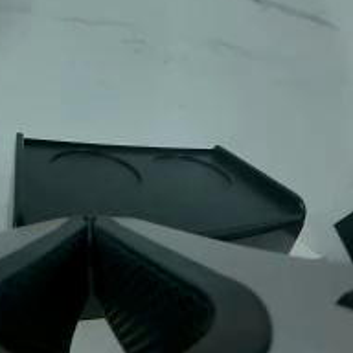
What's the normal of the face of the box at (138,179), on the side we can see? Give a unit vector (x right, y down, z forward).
[0.29, -0.82, -0.49]
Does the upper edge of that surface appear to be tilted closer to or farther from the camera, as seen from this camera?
farther from the camera
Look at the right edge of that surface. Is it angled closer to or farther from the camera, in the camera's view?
farther from the camera
